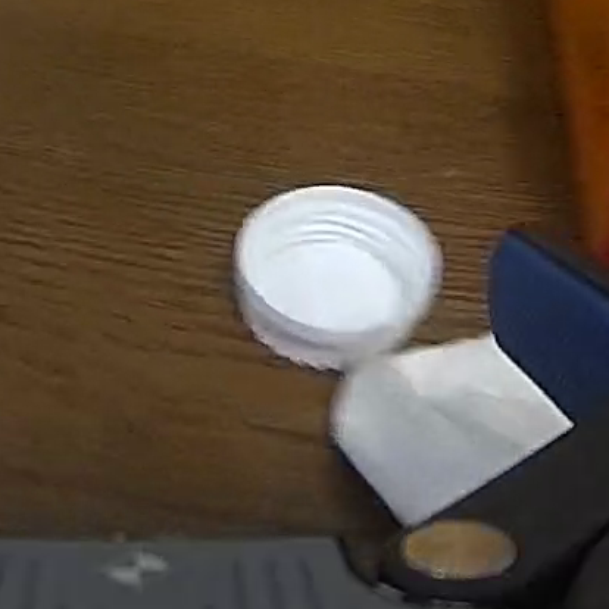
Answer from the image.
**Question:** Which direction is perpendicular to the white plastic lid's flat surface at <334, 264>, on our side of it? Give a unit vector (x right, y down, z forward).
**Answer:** (0.11, -0.64, -0.76)

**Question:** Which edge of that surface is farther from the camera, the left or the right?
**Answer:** Right.

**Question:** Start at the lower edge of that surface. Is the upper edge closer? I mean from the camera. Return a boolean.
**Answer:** False

